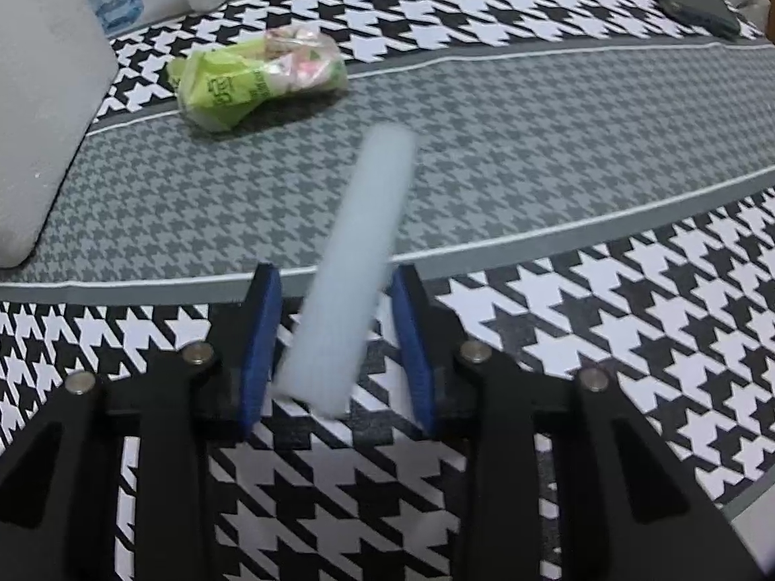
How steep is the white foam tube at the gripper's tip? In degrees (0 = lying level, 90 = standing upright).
1°.
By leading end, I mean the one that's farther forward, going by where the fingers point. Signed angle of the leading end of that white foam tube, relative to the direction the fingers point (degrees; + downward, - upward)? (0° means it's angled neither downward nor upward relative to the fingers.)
-40
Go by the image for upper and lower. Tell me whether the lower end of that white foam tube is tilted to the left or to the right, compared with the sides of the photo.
To the left.
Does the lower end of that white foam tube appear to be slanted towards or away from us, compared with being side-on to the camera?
Towards us.
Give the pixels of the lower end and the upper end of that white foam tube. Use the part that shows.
(x=309, y=413) and (x=394, y=122)
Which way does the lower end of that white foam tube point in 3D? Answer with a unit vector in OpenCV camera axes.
[-0.22, 0.91, -0.34]
